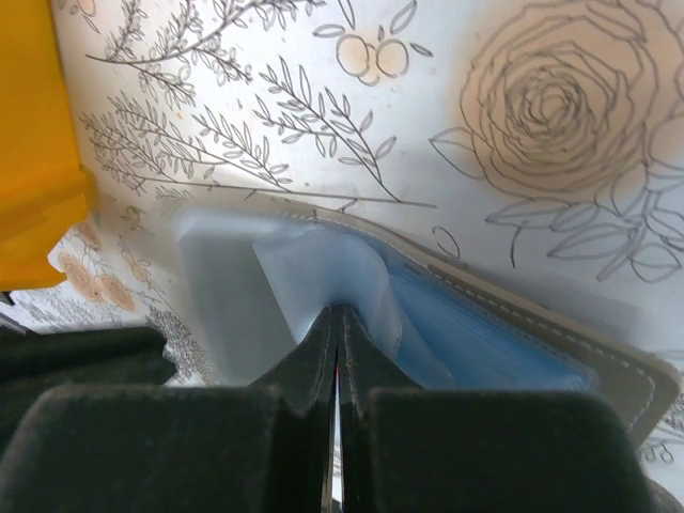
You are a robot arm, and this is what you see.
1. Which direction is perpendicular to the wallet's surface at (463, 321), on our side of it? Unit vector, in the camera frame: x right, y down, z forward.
[-0.44, 0.40, -0.80]
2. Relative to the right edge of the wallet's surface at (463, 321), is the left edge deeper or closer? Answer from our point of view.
deeper
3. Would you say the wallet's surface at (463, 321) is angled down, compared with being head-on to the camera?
yep
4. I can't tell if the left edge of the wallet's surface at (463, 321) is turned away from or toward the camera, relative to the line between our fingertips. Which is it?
away from the camera
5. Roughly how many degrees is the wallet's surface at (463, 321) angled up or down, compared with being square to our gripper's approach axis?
22 degrees up
